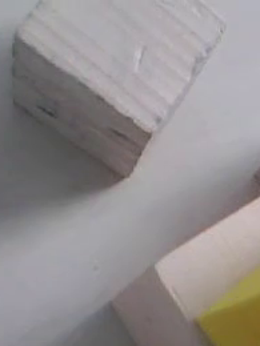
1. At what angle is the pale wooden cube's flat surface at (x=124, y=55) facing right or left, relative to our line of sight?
11 deg right
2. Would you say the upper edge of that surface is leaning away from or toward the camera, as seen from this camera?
away
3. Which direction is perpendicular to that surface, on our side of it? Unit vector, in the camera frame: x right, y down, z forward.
(0.16, -0.30, -0.94)
